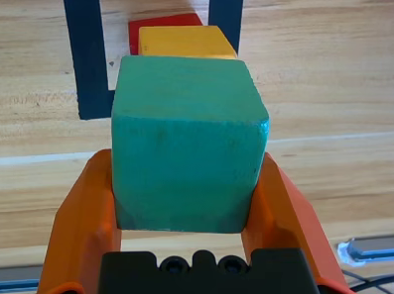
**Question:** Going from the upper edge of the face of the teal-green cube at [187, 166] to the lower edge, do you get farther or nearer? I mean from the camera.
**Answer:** farther

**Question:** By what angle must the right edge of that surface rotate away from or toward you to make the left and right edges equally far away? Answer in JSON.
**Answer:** {"turn": "toward", "degrees": 2}

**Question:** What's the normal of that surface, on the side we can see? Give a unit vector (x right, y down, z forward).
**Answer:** (0.05, 0.61, -0.79)

